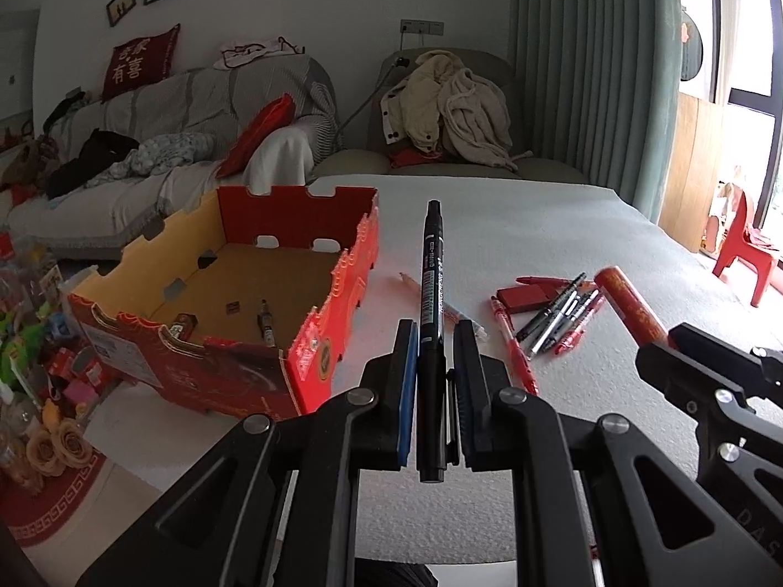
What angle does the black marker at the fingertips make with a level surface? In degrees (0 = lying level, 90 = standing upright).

12 degrees.

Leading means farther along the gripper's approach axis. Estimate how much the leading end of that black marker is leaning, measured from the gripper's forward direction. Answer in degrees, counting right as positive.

0

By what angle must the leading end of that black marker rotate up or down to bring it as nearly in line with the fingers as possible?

Turn it 24 degrees down.

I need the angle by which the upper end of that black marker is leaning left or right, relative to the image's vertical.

0 degrees.

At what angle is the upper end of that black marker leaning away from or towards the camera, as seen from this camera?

42 degrees away from the camera.

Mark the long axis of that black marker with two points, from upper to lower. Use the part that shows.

(432,200) and (431,482)

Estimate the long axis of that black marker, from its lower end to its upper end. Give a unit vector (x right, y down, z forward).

[0.09, -0.73, 0.68]

